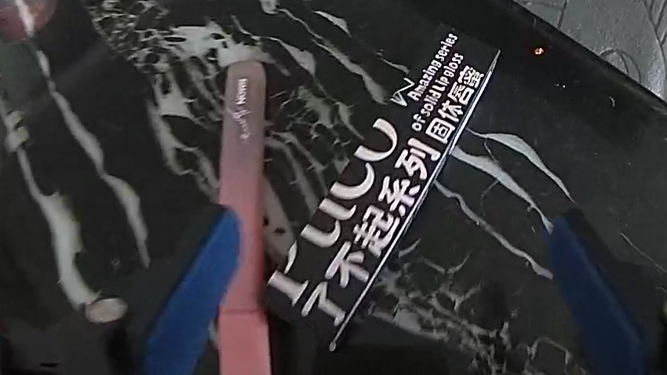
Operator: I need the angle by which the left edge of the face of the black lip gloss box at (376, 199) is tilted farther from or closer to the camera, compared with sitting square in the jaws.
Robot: 2° closer
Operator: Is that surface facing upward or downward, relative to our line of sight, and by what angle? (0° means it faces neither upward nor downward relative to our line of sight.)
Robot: 20° up
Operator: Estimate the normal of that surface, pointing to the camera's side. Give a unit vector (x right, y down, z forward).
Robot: (-0.05, -0.36, -0.93)
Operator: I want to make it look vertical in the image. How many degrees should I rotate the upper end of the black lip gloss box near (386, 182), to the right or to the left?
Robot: turn it 32° left
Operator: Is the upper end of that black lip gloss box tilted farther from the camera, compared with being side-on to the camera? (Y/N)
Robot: Y
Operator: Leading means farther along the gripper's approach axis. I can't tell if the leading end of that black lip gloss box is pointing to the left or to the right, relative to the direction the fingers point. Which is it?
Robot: right
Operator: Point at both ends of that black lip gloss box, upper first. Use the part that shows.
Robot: (473, 35) and (295, 325)
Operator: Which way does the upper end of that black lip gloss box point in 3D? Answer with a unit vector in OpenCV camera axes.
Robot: (0.53, -0.80, 0.28)
